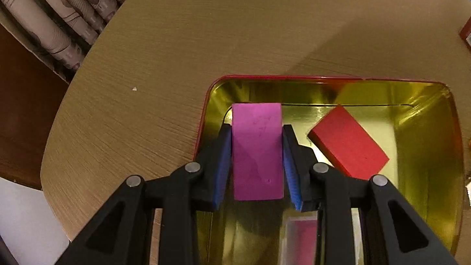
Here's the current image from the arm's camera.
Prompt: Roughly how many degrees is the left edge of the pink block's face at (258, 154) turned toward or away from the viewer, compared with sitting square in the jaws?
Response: 0 deg

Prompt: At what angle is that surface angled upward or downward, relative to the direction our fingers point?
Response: 35 deg up

